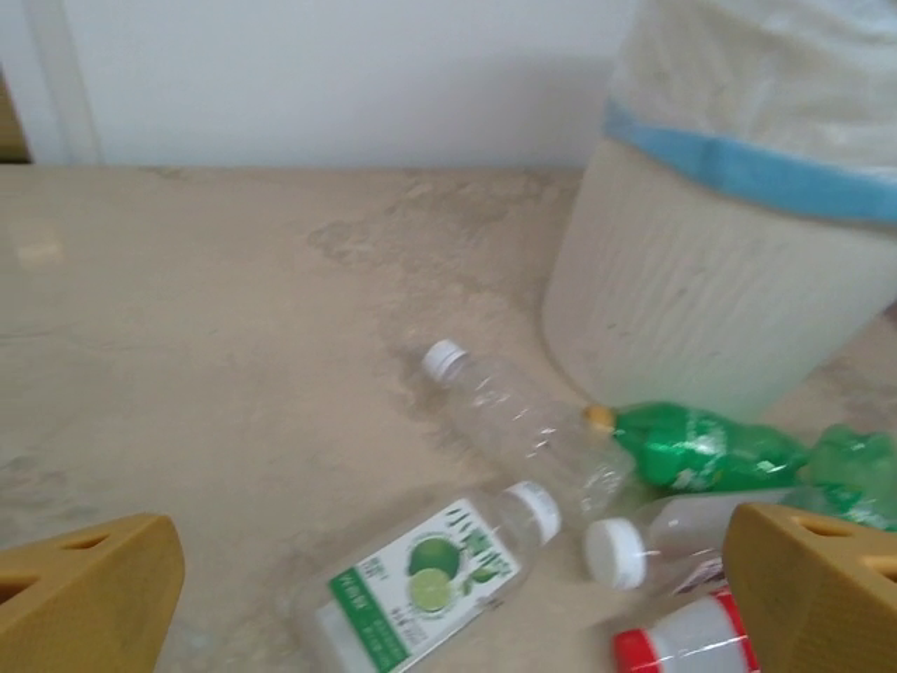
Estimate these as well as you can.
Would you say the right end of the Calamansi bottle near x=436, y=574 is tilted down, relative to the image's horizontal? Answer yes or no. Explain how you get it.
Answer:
Ends: right x=554, y=501; left x=306, y=654
Result: No.
